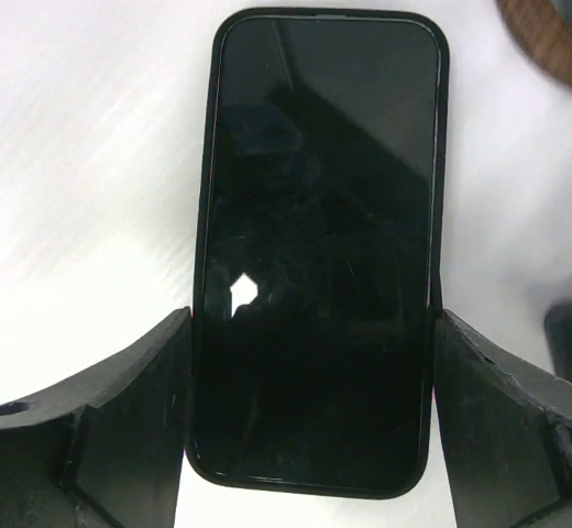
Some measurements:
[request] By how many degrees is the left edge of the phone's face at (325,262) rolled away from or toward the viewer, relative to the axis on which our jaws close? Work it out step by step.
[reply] Normal (right, down, forward): [-0.12, -0.01, -0.99]
Line between the fingertips: [1.00, 0.00, -0.07]
Result: away from the viewer by 3°
